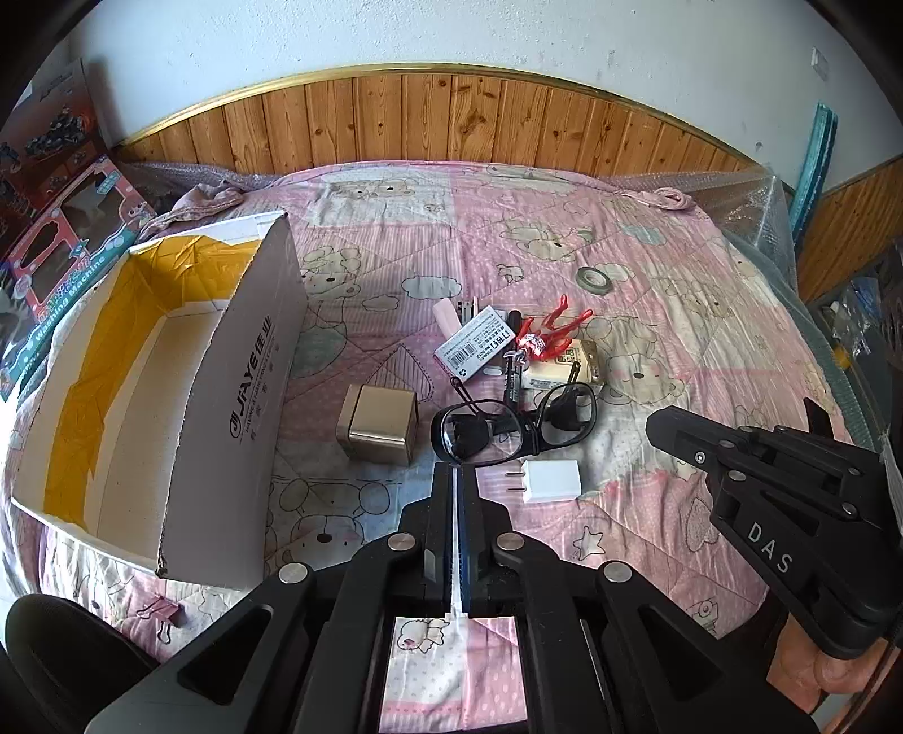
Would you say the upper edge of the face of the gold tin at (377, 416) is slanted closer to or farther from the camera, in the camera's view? farther
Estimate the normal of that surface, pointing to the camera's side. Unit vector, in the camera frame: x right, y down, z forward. [0.02, -0.57, -0.82]
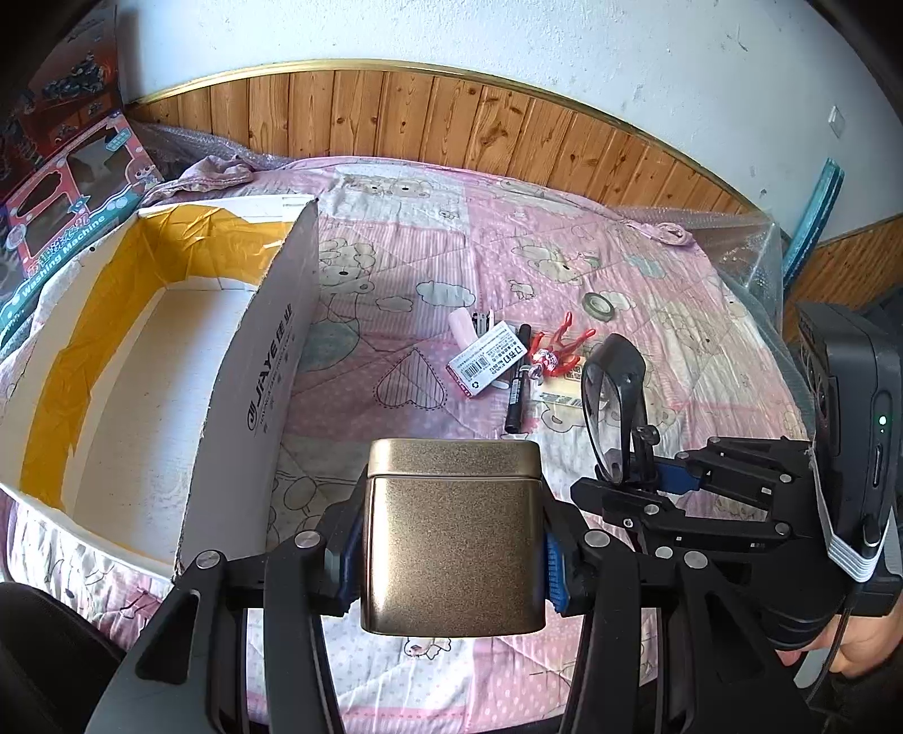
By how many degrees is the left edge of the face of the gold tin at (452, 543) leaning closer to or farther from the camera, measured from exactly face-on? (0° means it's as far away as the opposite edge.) 4 deg closer
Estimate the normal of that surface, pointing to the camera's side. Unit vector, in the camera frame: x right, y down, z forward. [0.07, -0.48, -0.87]
